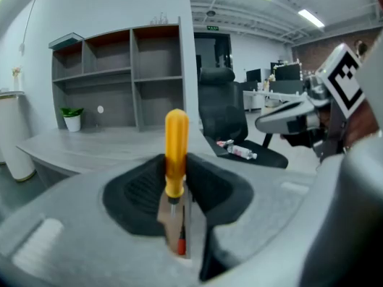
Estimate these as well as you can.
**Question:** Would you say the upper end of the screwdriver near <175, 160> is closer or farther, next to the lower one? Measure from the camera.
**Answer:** closer

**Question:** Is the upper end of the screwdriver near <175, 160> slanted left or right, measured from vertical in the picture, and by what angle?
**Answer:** 3° right

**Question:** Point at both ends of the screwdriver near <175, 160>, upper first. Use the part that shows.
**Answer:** <177, 109> and <172, 217>

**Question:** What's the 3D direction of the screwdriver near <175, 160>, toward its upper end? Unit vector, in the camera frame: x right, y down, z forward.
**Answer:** [0.08, -0.87, -0.49]

